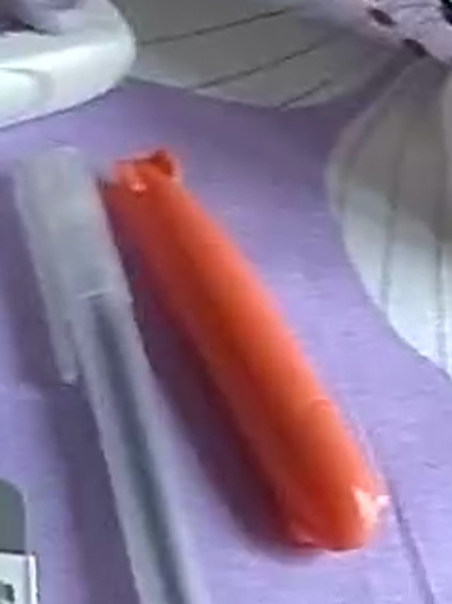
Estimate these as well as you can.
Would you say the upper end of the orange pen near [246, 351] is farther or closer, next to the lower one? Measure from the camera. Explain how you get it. Ends: upper [127, 158]; lower [358, 547]
Axis, lower to upper (right, down, forward): x=-0.50, y=-0.81, z=0.31
Result: Farther.
